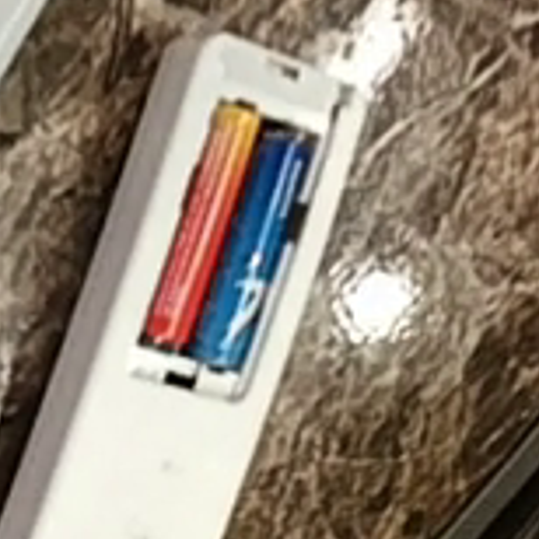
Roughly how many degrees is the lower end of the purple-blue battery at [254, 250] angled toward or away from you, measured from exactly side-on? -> toward by 1 degree
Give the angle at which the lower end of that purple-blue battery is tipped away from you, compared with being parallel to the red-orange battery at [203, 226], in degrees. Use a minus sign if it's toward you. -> -1
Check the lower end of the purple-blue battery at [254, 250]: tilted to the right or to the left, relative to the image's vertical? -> left
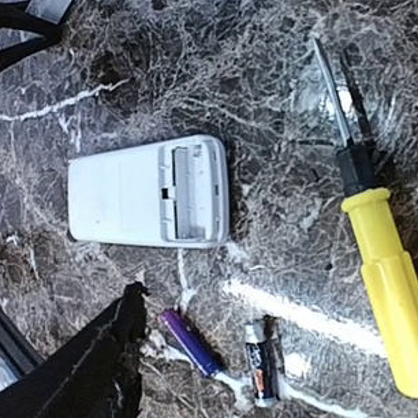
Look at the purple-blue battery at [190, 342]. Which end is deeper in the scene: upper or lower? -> upper
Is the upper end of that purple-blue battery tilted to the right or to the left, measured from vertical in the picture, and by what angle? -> left by 38 degrees
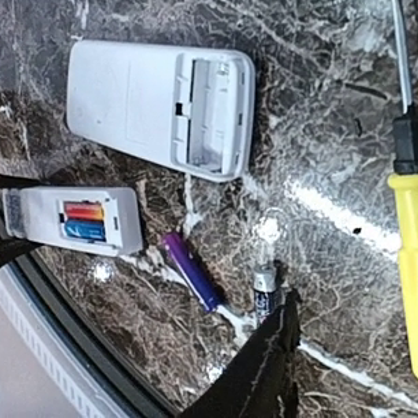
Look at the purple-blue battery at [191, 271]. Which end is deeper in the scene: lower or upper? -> upper
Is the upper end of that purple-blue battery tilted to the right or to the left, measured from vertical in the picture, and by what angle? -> left by 34 degrees
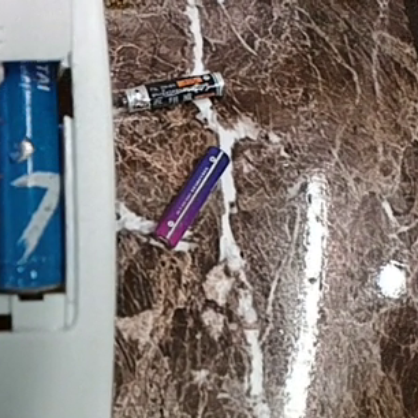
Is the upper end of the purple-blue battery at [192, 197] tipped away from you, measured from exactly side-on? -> yes
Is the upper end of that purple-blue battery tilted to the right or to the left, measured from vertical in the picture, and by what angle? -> right by 33 degrees
